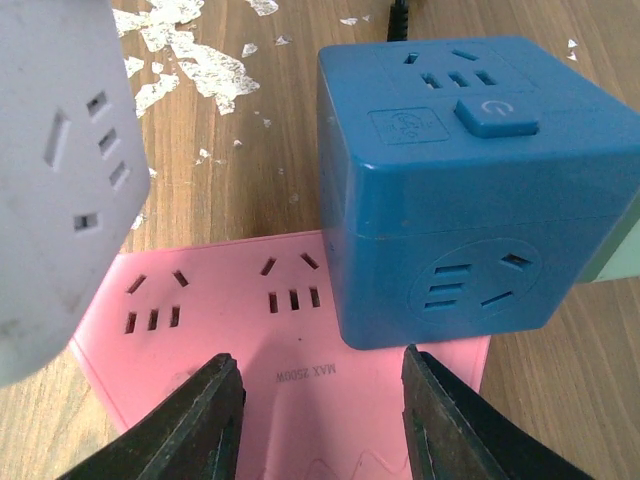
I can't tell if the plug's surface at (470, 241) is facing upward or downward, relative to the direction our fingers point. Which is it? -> down
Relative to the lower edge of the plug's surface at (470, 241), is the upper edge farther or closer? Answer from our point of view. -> closer
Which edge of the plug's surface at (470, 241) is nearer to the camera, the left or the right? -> left
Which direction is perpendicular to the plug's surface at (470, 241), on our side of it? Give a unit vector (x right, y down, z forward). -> (0.09, 0.70, -0.71)
